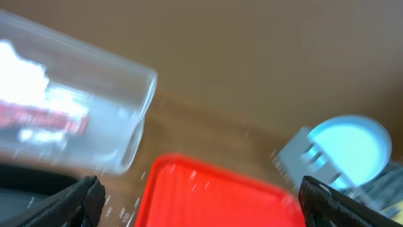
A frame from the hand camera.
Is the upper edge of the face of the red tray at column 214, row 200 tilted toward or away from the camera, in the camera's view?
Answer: Away
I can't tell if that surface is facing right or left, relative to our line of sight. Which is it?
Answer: Right
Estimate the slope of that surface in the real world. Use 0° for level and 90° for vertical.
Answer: 1 deg
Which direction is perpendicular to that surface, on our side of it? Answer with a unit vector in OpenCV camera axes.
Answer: (0.41, -0.80, -0.43)
